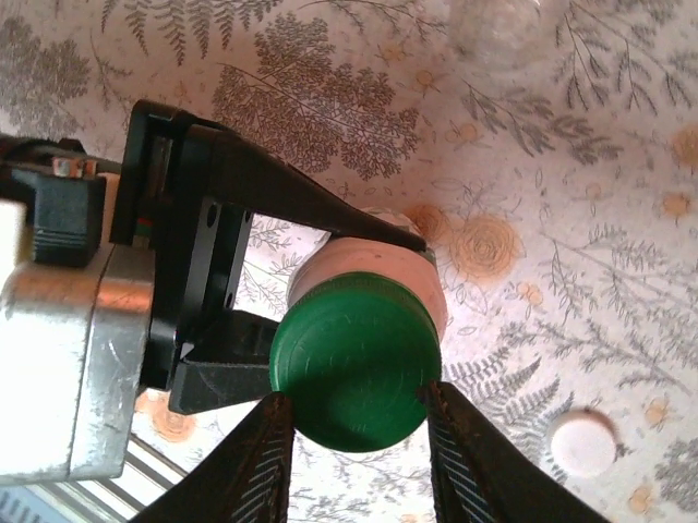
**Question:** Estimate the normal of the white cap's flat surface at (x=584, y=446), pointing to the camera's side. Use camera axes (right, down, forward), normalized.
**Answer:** [-0.19, 0.06, -0.98]

